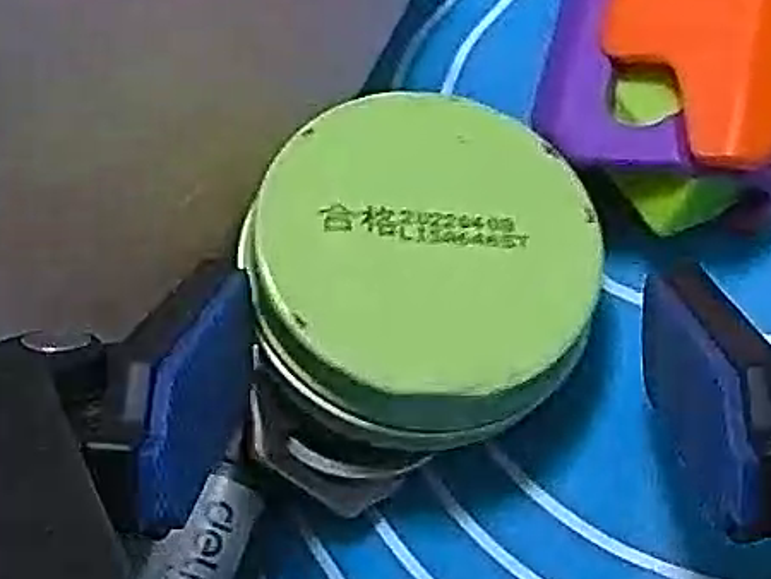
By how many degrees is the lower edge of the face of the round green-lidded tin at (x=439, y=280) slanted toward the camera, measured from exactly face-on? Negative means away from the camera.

27

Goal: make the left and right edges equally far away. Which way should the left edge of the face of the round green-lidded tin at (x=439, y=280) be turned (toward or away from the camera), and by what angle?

Turn it away from the camera by 6°

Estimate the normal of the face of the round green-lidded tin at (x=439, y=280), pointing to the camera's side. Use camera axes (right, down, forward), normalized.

x=0.06, y=-0.45, z=-0.89

